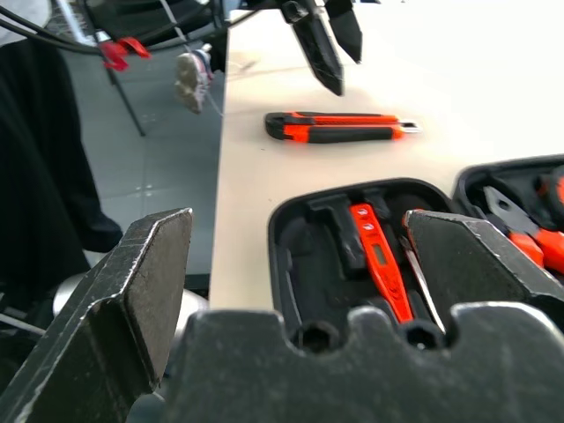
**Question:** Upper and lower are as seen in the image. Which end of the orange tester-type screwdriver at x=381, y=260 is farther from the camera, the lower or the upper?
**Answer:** Upper.

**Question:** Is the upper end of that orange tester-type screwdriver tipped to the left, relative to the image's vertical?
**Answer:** Yes.

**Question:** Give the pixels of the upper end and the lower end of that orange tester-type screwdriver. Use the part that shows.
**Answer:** x=359, y=203 and x=405, y=321

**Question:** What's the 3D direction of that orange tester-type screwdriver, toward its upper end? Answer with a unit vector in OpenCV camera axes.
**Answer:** x=-0.20, y=-0.82, z=0.54

